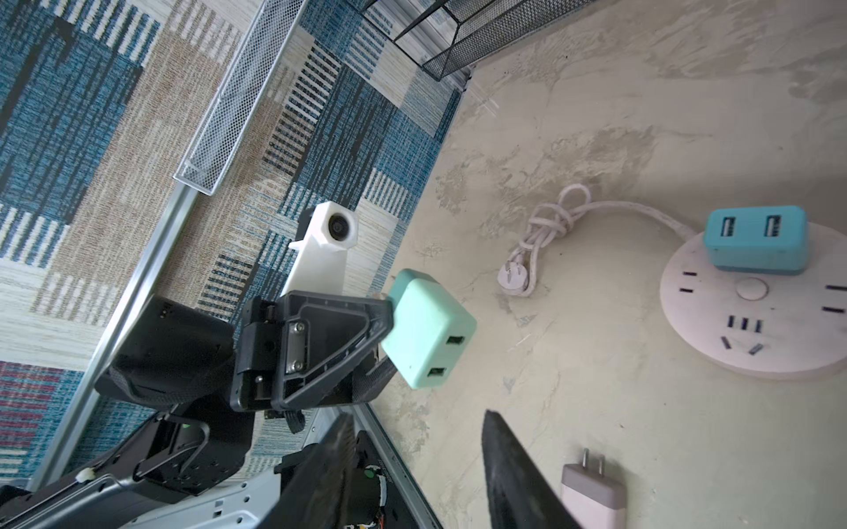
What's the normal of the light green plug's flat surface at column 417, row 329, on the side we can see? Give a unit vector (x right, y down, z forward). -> x=-0.67, y=-0.17, z=-0.72
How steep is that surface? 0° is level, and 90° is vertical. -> 15°
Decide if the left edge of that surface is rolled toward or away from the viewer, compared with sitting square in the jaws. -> away
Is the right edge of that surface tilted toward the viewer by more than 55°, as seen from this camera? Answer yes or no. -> no
